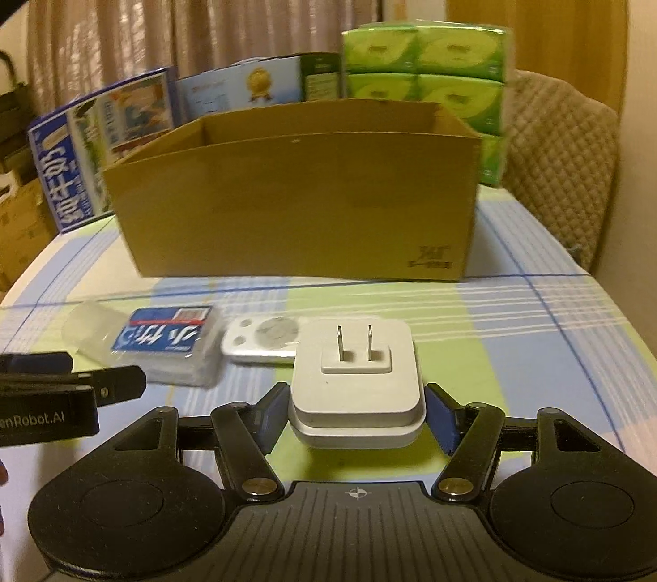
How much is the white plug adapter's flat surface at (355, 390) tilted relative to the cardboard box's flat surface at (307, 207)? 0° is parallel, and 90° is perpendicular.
87°
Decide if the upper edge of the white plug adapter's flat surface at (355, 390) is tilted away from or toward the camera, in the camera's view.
away from the camera
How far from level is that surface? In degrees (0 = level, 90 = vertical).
0°
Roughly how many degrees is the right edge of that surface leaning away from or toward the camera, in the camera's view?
toward the camera by 2°
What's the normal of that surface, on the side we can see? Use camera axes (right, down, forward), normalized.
x=-0.08, y=-0.79, z=-0.61
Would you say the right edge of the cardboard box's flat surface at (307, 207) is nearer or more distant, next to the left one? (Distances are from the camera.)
nearer
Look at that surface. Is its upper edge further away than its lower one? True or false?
false
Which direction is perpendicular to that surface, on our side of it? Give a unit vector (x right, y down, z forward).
x=-0.14, y=0.65, z=-0.75
